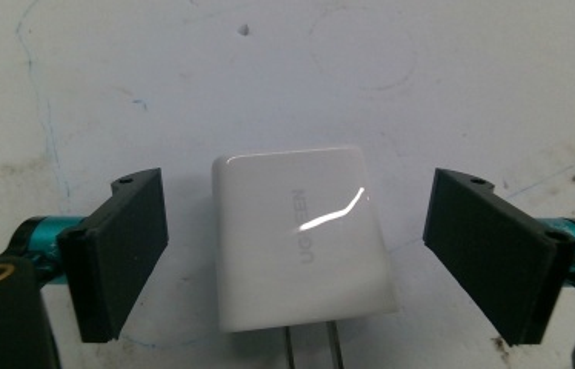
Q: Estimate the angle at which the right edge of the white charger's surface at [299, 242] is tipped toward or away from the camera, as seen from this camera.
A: 8° away
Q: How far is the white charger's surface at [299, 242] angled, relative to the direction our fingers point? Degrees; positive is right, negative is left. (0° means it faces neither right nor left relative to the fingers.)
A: 3
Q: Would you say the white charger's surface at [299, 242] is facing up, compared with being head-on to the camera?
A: yes
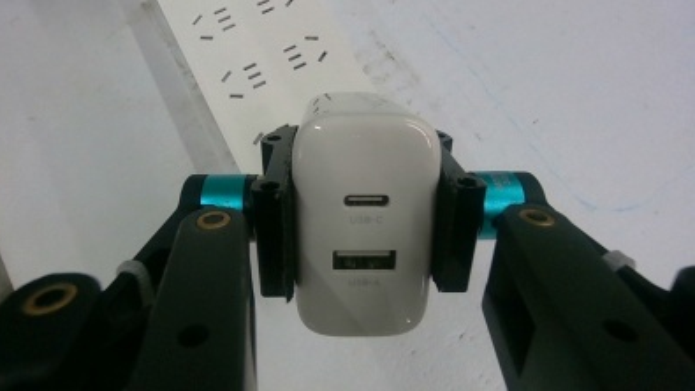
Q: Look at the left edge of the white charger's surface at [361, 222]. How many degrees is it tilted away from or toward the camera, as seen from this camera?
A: 5° toward
